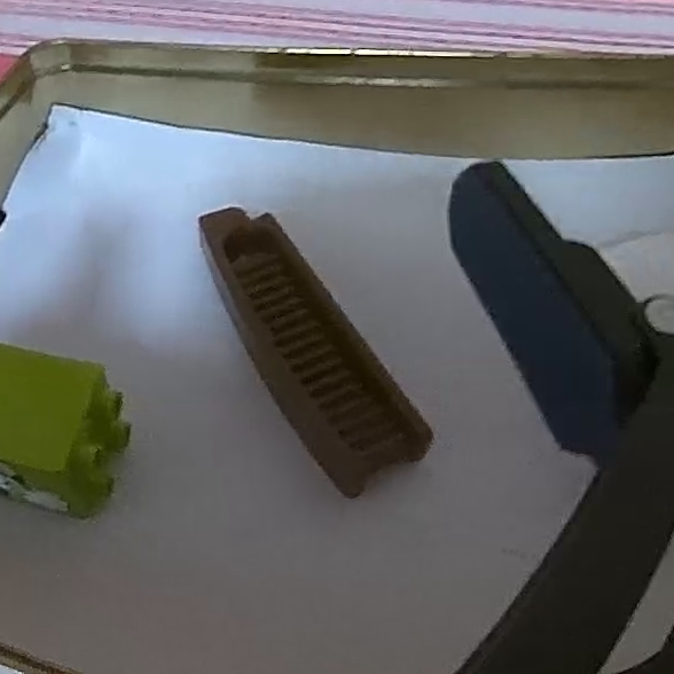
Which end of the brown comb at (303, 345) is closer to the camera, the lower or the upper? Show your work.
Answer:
Ends: lower (387, 480); upper (219, 205)
Axis, upper to lower (right, down, forward): x=0.48, y=0.75, z=-0.46
Result: lower
